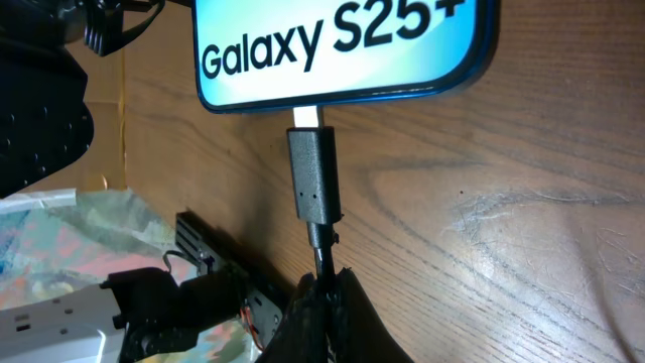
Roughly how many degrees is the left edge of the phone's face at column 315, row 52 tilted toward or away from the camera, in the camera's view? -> Away by 32°.
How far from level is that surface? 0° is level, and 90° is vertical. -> 14°.
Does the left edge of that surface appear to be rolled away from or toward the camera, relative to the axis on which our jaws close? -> Away.
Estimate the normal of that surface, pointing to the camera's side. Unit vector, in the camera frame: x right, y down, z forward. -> x=-0.51, y=0.18, z=-0.84
